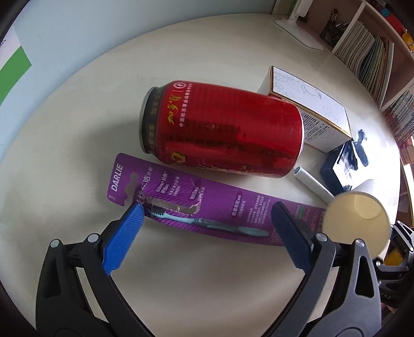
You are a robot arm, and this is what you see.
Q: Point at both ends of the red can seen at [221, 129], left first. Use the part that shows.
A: [139, 118] and [302, 147]
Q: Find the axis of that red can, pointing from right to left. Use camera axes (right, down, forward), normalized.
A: x=-0.99, y=-0.15, z=-0.06
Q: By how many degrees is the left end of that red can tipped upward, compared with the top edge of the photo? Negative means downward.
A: 10
